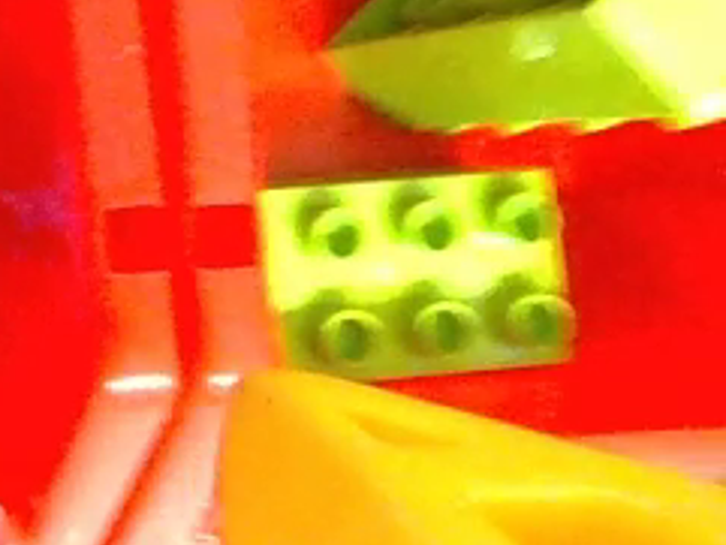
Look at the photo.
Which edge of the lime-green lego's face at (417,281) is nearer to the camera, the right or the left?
the left edge
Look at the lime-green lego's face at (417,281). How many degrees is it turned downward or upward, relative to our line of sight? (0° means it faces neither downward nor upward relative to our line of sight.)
downward by 4°
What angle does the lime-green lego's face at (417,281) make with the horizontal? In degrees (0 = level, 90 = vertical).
1°
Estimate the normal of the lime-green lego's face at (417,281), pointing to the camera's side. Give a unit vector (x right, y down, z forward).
x=0.51, y=0.06, z=-0.86
